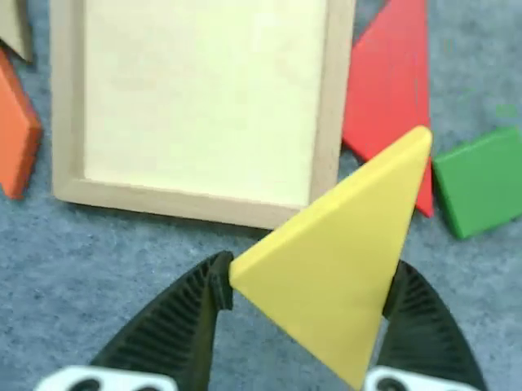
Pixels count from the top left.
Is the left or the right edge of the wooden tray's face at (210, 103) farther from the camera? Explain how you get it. Normal (right, down, forward): x=-0.14, y=0.16, z=-0.98
Result: left
